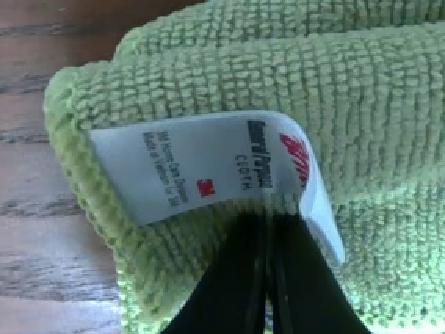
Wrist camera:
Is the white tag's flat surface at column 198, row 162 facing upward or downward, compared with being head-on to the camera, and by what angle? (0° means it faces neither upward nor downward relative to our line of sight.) 42° downward.
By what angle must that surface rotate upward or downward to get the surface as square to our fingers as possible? Turn it 4° upward.
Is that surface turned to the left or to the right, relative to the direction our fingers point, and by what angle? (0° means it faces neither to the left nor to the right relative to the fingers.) 4° to the right.
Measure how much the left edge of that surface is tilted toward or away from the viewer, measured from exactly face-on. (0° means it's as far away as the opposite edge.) 3° away from the viewer.
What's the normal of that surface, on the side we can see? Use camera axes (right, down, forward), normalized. [0.00, 0.67, -0.74]
